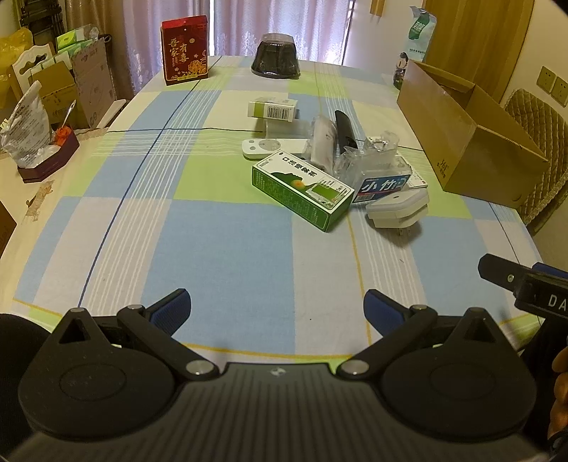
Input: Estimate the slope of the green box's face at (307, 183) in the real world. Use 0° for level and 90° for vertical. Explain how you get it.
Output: Normal (right, down, forward): [0.09, -0.62, -0.78]
Up: [0.10, -0.61, -0.79]
Result: 1°
